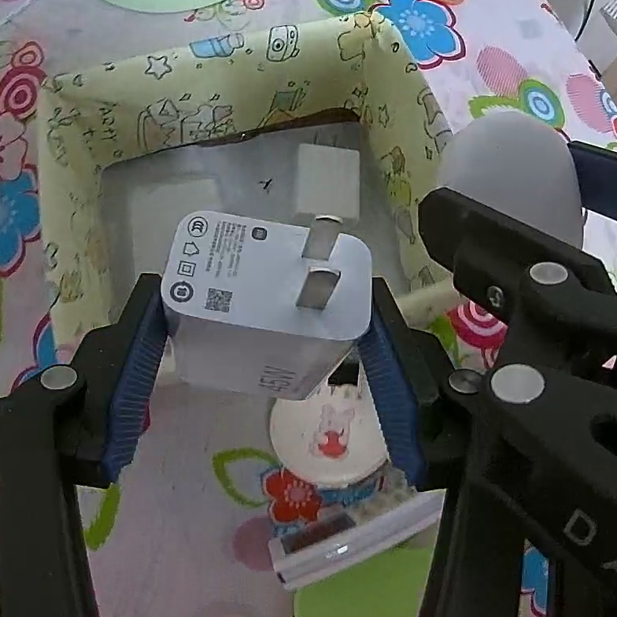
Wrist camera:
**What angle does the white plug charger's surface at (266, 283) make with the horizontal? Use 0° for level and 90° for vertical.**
14 deg

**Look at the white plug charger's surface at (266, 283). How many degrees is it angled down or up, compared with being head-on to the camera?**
26 deg up

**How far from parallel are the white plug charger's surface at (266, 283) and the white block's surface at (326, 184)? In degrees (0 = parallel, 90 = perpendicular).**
15 deg

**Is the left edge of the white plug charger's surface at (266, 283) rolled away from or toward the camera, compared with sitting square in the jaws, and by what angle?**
1 deg toward

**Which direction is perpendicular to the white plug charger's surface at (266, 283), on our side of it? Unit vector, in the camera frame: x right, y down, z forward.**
x=0.13, y=-0.39, z=-0.91

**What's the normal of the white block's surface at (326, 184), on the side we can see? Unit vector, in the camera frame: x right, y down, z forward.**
x=0.19, y=-0.14, z=-0.97

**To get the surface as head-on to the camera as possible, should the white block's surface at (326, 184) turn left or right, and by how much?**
turn it 13 deg left

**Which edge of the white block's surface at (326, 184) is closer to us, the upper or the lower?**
lower

